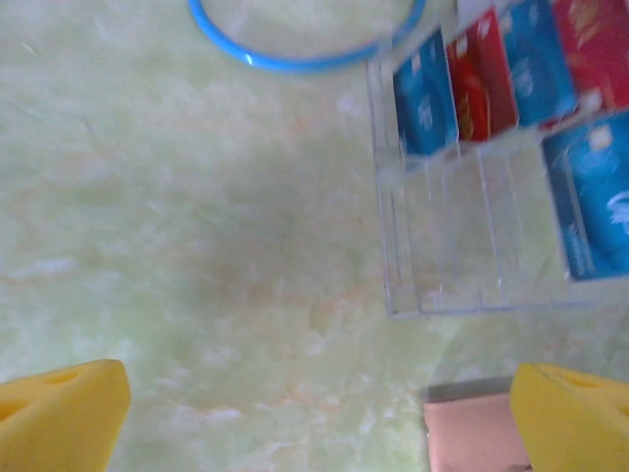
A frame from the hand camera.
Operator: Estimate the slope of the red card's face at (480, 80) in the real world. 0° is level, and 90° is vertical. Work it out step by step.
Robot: Normal (right, down, forward): [-0.79, -0.12, -0.60]
Up: [0.24, -0.27, -0.93]
Result: 66 deg
